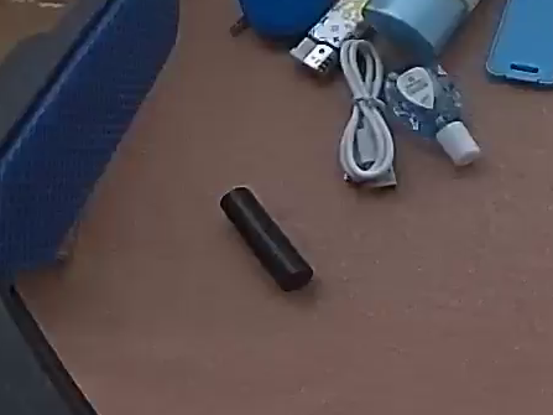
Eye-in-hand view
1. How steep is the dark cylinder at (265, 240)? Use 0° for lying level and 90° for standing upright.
3 degrees
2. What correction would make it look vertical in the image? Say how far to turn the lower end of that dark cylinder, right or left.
Turn it left by 37 degrees
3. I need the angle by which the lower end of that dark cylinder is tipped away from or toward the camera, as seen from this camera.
Toward by 23 degrees
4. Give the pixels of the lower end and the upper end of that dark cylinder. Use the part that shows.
(303, 288) and (229, 190)
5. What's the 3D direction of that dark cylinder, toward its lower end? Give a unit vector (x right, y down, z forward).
x=0.52, y=0.74, z=-0.42
